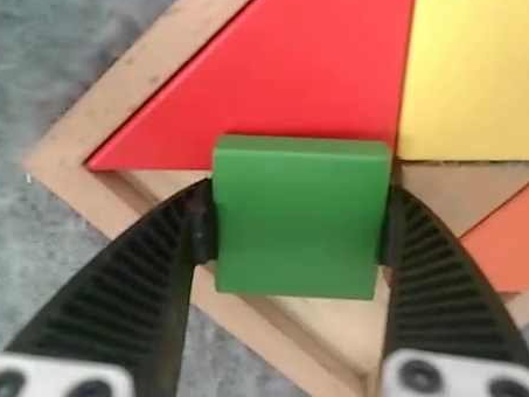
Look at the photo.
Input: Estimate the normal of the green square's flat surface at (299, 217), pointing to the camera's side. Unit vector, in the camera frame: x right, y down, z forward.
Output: (-0.05, 0.49, -0.87)
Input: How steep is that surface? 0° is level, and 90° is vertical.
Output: 7 degrees
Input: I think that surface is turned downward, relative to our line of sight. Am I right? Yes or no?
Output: Yes
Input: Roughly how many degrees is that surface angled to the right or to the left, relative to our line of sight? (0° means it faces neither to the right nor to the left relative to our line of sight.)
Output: 0 degrees
